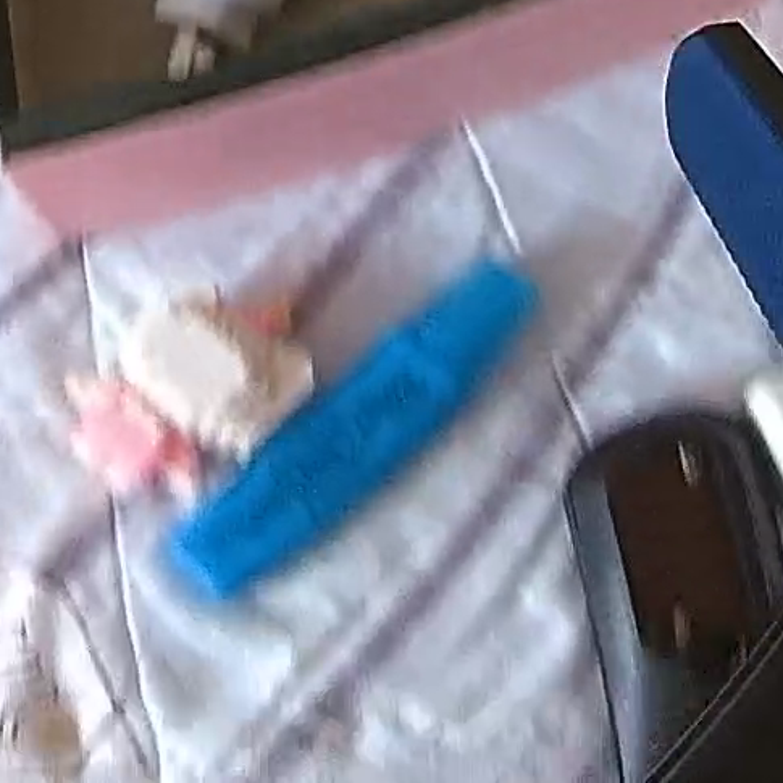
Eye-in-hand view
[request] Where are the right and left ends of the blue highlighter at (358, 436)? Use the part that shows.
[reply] (522, 273) and (181, 584)
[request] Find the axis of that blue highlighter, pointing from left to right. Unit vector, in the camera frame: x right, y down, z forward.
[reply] (0.69, -0.71, 0.12)
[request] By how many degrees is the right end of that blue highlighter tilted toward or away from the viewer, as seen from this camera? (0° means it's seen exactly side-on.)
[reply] away by 4°
